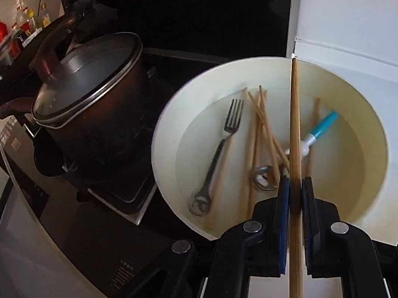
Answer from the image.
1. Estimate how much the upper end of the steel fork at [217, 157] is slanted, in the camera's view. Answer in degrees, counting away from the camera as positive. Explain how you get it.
Ends: upper [241, 99]; lower [195, 215]
Axis, lower to upper (right, down, forward): [0.38, -0.80, 0.47]
Result: 30
